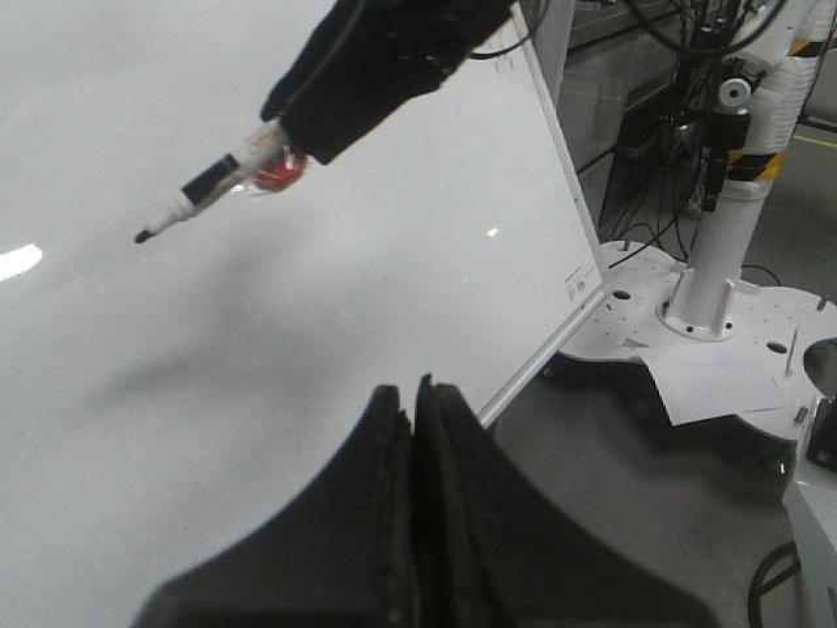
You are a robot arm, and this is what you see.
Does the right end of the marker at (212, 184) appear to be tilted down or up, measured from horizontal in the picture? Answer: up
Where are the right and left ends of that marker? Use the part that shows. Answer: (285, 129) and (135, 241)
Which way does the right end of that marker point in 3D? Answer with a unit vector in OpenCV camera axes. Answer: (0.78, -0.62, 0.05)
